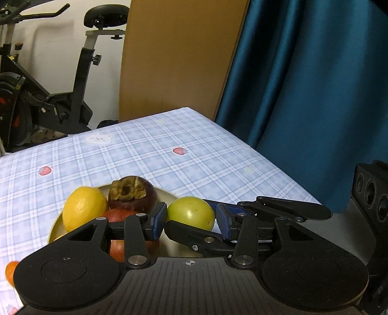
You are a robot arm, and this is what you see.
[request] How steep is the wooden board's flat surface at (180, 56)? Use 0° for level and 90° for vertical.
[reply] 89 deg
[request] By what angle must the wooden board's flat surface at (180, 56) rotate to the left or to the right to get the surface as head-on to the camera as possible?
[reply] turn it 7 deg to the left
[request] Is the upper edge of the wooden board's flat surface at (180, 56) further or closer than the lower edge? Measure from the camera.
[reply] closer
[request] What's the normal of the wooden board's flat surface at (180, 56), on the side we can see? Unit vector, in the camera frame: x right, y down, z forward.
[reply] x=0.18, y=0.64, z=-0.75
